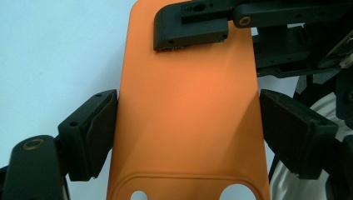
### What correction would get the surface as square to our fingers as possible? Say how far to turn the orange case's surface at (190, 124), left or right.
turn it left by 3°

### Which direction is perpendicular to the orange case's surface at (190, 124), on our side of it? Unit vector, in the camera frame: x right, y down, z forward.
(0.04, -0.20, -0.98)

